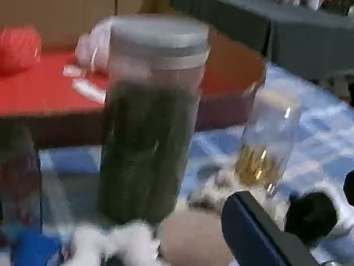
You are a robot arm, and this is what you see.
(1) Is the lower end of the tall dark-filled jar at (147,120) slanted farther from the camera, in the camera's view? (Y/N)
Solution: Y
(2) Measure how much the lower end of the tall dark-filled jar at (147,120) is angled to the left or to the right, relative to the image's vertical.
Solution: to the left by 7°
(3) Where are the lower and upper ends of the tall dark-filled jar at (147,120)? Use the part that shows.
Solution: (132,224) and (157,15)
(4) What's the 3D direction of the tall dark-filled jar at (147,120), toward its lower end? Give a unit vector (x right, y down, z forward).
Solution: (-0.14, 0.88, 0.46)
